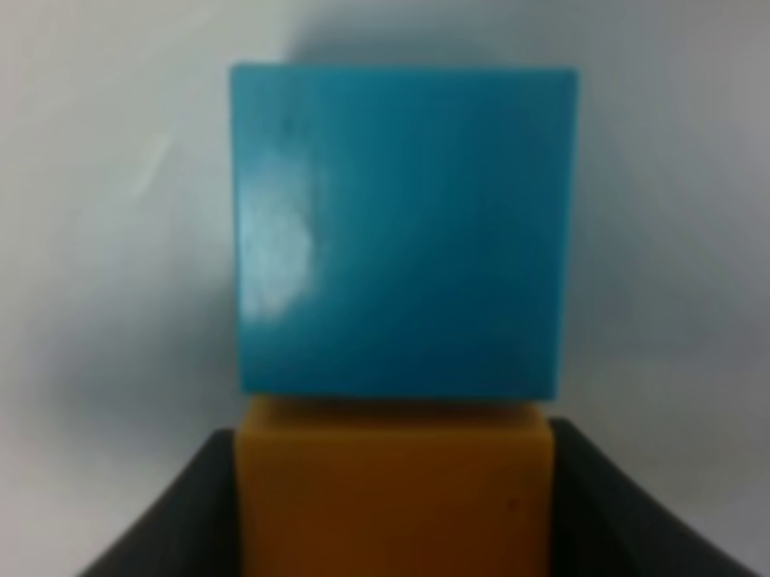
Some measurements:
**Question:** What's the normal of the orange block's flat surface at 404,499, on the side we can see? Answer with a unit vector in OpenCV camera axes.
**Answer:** (0.01, 0.18, -0.98)

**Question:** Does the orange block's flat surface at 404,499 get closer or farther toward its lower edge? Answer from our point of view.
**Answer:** Farther.

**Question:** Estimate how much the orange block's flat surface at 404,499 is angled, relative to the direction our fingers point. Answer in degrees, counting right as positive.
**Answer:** -2

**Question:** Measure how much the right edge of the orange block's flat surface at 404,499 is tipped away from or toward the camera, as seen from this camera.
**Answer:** Away by 2 degrees.

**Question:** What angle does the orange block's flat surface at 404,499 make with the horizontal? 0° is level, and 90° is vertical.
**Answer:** 2 degrees.

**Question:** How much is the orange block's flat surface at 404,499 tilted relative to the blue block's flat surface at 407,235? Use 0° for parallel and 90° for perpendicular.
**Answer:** 1 degree.

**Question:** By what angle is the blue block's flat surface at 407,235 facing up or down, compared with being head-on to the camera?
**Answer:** Down by 7 degrees.

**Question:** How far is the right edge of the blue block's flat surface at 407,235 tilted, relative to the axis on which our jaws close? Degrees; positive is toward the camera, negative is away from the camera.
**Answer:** 3

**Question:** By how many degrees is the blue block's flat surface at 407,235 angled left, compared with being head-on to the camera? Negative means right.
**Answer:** -1

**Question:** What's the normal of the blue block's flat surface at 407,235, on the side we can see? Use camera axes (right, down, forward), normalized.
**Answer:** (-0.01, 0.19, -0.98)

